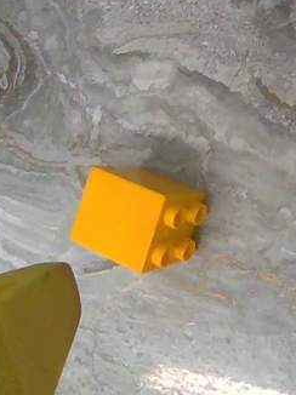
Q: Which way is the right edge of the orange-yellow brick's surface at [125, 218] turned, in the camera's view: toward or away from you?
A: toward
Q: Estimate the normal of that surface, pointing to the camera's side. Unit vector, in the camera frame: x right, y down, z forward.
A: (-0.58, 0.02, -0.82)
